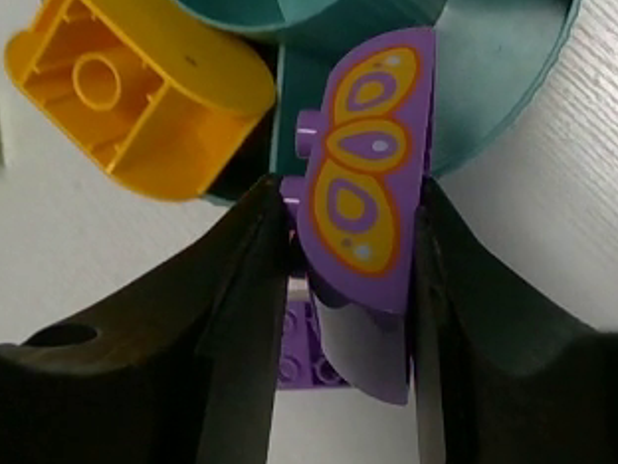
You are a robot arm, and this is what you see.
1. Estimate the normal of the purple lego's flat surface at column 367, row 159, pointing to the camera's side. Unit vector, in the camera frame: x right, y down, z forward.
x=-0.14, y=-0.36, z=-0.92
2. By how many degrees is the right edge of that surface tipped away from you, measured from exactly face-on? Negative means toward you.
-5
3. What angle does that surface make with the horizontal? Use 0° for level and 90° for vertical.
29°.
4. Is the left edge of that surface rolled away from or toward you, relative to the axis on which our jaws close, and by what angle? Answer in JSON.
{"direction": "away", "degrees": 3}
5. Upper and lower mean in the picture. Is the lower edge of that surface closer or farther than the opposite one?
Closer.
